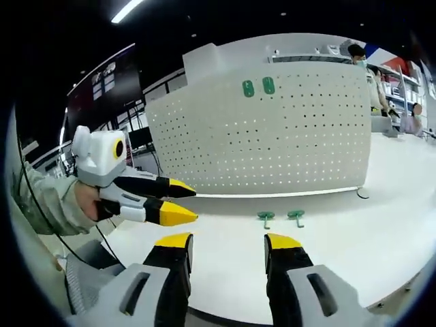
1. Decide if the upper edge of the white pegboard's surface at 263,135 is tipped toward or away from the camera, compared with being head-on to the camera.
Toward.
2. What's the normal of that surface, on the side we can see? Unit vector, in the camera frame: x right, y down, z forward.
x=-0.35, y=0.39, z=-0.85
